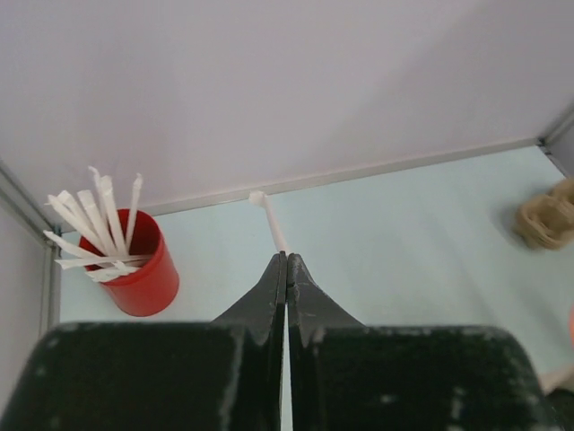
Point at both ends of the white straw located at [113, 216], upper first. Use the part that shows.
[103, 176] and [122, 256]
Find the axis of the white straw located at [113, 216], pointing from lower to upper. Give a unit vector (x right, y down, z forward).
[0.04, -0.87, -0.49]
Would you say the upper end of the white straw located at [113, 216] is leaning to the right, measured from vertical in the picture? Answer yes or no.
no
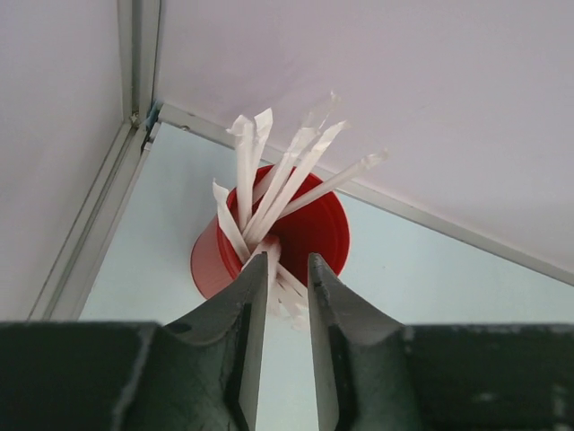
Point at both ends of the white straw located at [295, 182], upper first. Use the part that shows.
[341, 117] and [250, 244]
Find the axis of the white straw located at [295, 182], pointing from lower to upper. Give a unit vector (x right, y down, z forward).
[0.50, -0.67, -0.55]
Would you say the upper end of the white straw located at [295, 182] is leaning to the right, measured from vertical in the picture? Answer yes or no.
yes
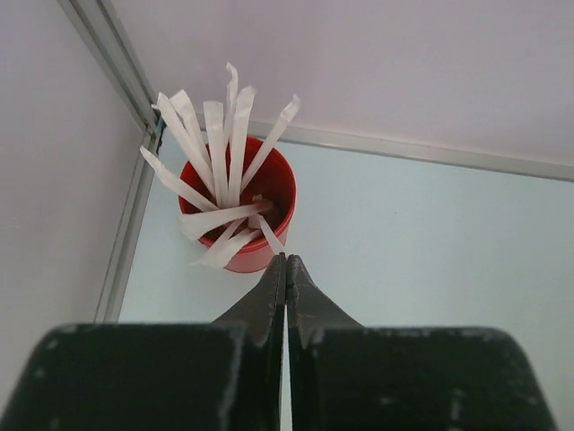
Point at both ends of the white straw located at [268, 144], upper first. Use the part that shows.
[298, 96] and [239, 190]
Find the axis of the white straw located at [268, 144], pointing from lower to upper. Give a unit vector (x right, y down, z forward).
[0.45, -0.50, -0.74]
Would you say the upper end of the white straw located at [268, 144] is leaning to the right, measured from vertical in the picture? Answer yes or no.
yes
